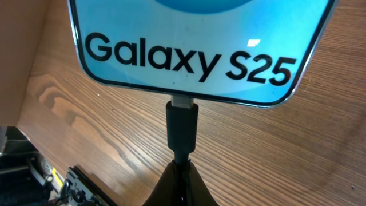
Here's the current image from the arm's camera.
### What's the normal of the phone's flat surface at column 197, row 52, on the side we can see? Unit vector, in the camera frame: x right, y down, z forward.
[-0.13, 0.42, -0.90]

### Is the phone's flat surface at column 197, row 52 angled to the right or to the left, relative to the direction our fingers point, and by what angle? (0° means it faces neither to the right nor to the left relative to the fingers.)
7 deg left

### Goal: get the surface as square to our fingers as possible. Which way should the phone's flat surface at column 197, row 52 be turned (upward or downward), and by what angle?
0 deg

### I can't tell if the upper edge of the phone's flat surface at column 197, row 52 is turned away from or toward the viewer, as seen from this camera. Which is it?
toward

